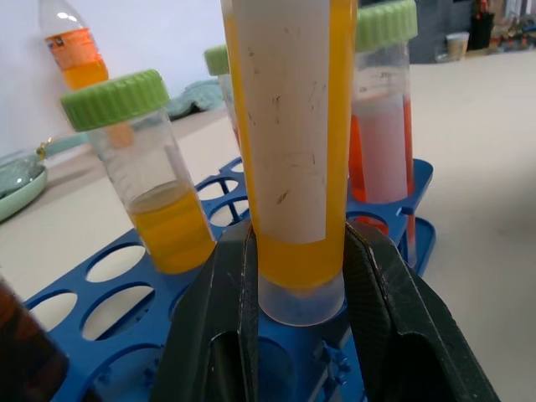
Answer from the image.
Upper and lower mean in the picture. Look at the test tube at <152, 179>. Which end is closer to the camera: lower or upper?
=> Upper.
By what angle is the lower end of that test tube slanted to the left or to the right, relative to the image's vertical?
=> Right by 25 deg.
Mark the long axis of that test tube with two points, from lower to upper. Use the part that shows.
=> <194, 267> and <106, 81>
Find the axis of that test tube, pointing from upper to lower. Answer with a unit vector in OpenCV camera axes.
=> x=0.24, y=0.83, z=0.50
